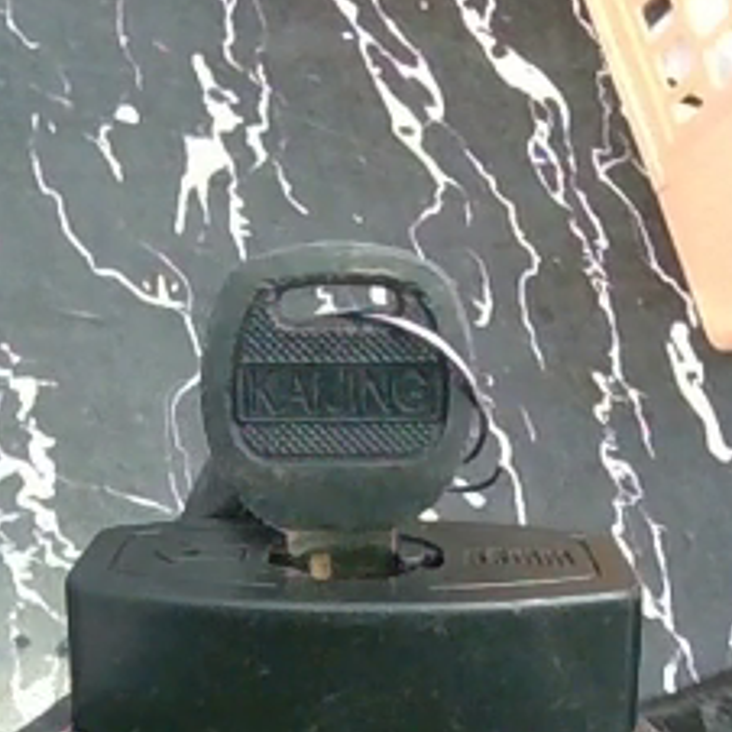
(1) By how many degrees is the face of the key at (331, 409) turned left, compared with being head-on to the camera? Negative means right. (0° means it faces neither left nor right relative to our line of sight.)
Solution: 0
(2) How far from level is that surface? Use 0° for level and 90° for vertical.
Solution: 44 degrees
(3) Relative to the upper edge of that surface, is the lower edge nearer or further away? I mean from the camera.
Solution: further away
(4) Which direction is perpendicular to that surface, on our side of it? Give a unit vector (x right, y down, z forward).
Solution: (0.02, 0.16, -0.99)
